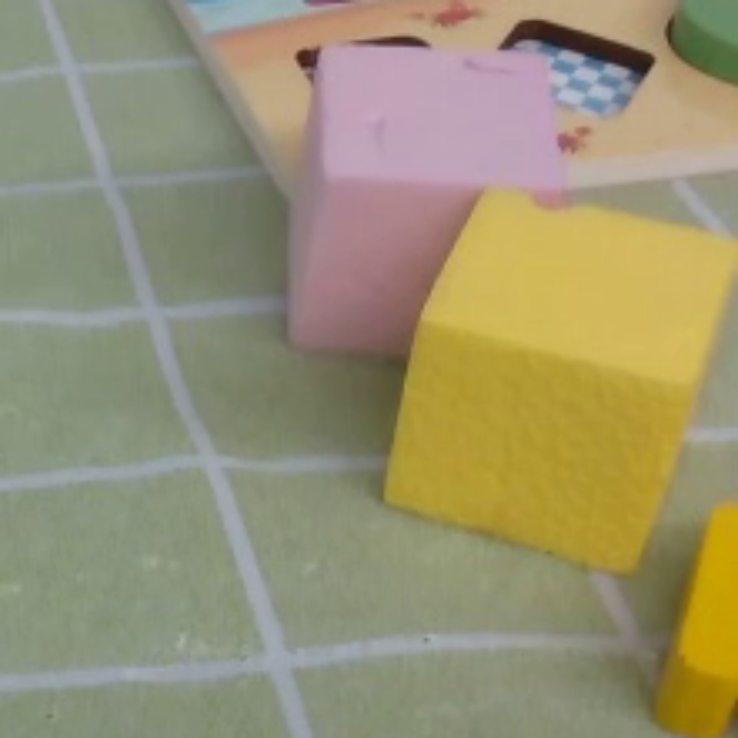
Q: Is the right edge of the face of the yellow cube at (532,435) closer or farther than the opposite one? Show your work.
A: Normal (right, down, forward): x=-0.30, y=0.54, z=-0.79
Result: Closer
